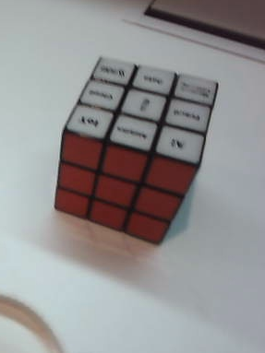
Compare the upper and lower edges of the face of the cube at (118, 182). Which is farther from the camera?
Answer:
lower
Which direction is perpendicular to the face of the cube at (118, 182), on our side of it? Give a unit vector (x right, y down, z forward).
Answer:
[-0.22, 0.69, -0.69]
